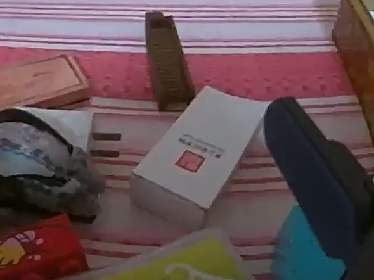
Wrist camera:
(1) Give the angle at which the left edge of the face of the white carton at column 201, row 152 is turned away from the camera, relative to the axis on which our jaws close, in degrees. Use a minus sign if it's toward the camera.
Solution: 5
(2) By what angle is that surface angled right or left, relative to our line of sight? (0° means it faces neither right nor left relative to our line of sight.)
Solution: 7 degrees right.
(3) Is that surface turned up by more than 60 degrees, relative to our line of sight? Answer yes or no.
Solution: No.
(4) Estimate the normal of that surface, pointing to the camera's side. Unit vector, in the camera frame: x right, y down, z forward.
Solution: x=0.06, y=-0.66, z=-0.74
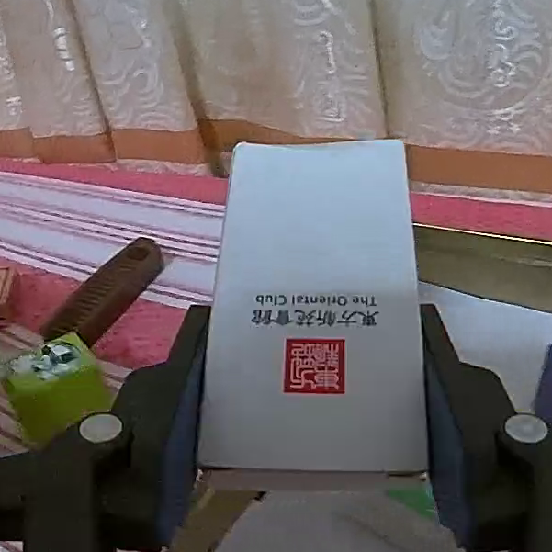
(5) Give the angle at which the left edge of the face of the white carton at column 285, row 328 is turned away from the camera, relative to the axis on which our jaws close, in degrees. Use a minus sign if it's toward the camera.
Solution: 6
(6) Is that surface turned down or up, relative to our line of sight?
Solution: Up.
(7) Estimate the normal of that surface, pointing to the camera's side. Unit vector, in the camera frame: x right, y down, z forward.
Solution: x=-0.15, y=-0.45, z=-0.88
